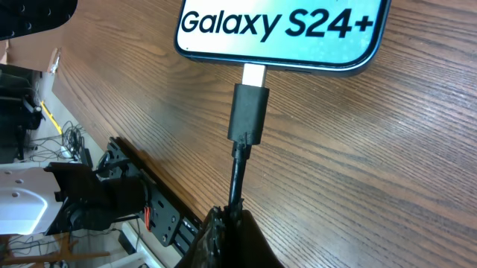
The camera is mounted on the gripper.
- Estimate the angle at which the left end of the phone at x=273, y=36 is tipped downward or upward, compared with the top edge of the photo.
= up by 3 deg
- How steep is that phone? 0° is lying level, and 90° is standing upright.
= 15 deg
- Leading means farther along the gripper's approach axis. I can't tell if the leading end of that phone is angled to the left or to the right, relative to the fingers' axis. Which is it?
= left
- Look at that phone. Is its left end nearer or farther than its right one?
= farther
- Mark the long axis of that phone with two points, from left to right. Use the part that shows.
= x=174, y=31 and x=380, y=43
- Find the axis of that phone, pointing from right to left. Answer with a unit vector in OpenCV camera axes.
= (-0.93, -0.18, 0.31)
